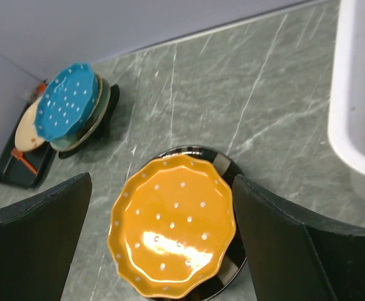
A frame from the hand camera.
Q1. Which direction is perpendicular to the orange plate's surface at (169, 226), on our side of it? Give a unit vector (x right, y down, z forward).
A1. x=-0.44, y=-0.46, z=-0.77

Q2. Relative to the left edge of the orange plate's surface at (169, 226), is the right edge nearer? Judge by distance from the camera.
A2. Yep.

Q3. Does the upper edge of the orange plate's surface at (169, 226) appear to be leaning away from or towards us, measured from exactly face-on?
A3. Away.

